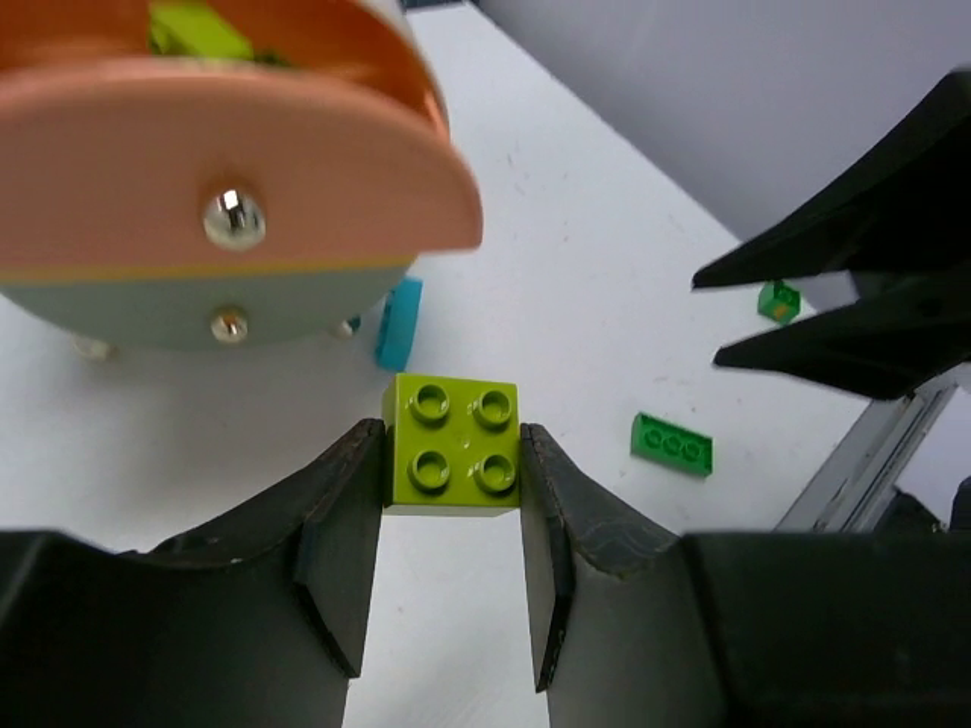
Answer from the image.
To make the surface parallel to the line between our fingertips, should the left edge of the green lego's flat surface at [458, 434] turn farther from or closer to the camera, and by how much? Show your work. Normal (right, down, forward): (0.24, -0.36, -0.90)
Line between the fingertips: (1.00, 0.00, 0.01)
Result: turn it 14° farther from the camera
